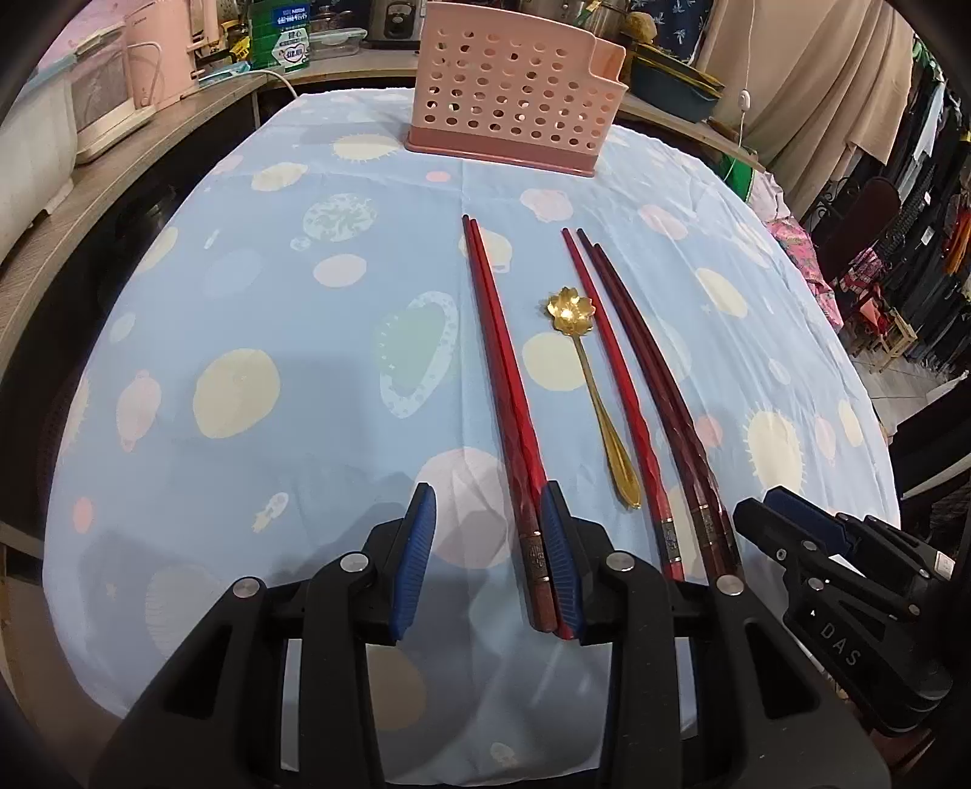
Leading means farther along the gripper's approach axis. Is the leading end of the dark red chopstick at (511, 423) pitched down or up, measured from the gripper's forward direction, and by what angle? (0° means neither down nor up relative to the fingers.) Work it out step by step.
Ends: upper (470, 214); lower (547, 632)
Axis, lower to upper (right, down, forward): x=-0.14, y=-0.87, z=0.48
Fingers: x=-0.01, y=-0.27, z=0.96
Result: 45 deg up

